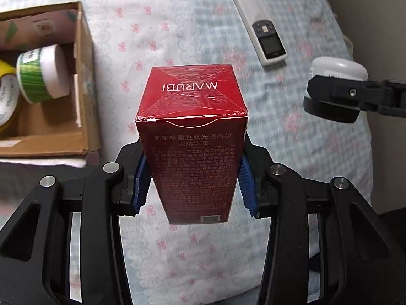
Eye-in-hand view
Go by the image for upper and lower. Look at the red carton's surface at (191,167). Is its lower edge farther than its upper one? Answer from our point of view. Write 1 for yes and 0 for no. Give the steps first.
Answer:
Normal (right, down, forward): x=0.05, y=0.77, z=-0.64
Result: 1
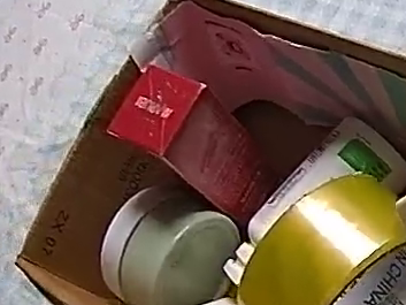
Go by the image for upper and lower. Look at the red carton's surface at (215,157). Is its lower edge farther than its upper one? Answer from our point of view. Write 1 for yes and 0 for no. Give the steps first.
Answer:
Normal (right, down, forward): x=0.73, y=0.31, z=-0.61
Result: 1
